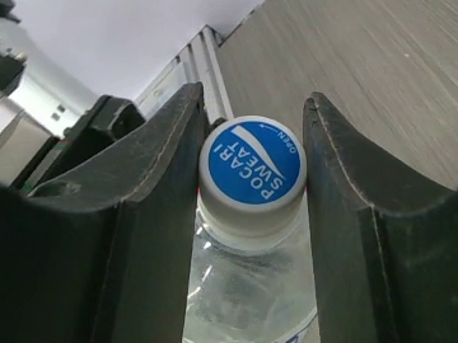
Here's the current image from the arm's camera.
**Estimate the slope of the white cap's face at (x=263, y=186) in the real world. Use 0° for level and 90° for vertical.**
48°

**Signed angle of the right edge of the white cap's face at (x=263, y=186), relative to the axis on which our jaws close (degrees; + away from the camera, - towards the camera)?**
3

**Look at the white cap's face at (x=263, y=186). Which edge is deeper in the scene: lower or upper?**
the upper edge

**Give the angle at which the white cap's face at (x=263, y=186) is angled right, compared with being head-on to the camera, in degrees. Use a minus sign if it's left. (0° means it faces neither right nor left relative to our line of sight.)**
4

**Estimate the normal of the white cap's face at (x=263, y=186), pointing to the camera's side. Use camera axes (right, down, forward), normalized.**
[0.01, -0.44, -0.90]

